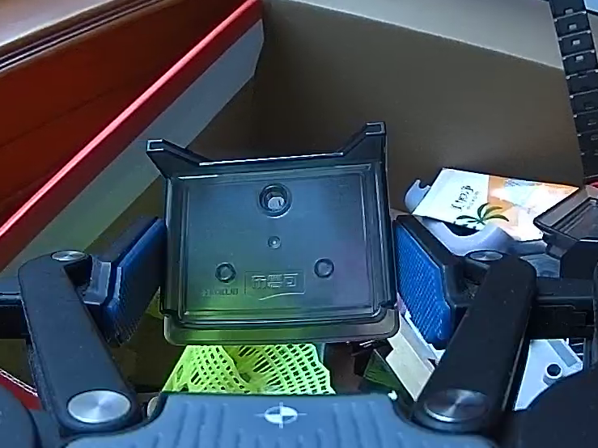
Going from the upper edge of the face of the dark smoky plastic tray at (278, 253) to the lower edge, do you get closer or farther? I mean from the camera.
closer

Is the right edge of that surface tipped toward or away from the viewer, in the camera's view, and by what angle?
toward by 5°

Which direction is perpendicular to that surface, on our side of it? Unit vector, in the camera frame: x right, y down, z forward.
[-0.05, -0.29, -0.96]

